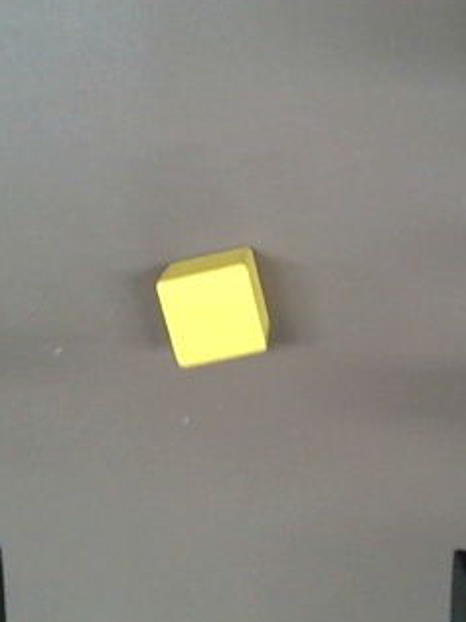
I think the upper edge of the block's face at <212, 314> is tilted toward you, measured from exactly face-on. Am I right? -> yes
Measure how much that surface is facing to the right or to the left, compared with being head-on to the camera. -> 8 degrees left
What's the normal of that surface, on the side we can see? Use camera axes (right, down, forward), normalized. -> x=-0.11, y=0.26, z=-0.96
